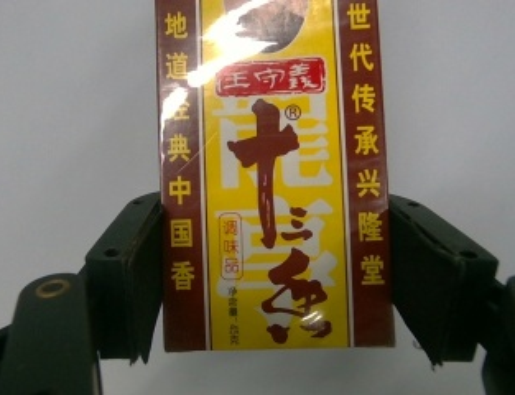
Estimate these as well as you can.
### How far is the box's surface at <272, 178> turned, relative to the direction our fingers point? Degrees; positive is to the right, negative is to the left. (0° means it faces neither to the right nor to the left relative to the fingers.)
-5

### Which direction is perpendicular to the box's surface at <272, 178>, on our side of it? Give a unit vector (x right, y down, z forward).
x=-0.02, y=-0.05, z=-1.00

